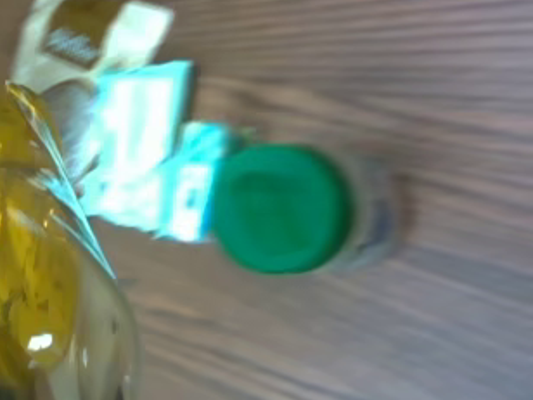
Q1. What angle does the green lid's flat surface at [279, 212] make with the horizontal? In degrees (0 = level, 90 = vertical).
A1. 3 deg

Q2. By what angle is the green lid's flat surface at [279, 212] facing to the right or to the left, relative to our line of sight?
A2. Left by 25 deg

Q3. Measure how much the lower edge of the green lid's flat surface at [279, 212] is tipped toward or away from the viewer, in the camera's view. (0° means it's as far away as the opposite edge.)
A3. Toward by 2 deg

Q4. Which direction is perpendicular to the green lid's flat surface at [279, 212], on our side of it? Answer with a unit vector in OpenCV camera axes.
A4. x=-0.44, y=-0.04, z=-0.90

